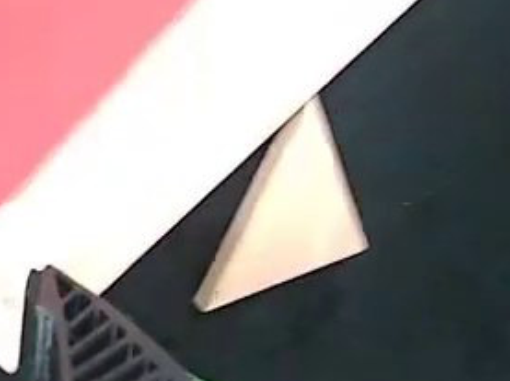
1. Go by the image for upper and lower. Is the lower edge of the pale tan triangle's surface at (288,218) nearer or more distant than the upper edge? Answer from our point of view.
More distant
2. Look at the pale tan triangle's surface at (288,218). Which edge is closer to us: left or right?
Left
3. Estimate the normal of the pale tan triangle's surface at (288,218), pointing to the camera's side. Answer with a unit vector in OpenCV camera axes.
(0.35, 0.28, -0.90)
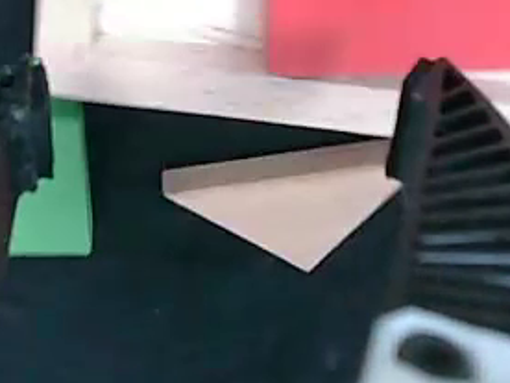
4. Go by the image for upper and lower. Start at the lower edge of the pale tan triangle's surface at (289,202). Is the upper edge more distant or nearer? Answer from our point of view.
Nearer
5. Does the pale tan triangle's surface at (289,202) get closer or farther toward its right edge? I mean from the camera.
Farther
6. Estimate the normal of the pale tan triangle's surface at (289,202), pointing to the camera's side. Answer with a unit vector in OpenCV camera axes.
(0.12, 0.71, -0.70)
